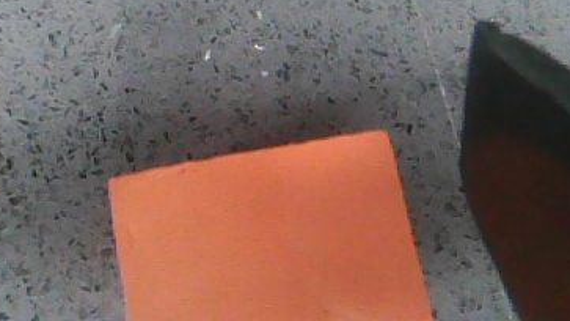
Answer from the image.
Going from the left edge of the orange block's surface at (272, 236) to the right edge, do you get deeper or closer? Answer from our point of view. deeper
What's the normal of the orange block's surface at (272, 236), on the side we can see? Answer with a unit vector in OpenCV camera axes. (0.18, -0.15, -0.97)
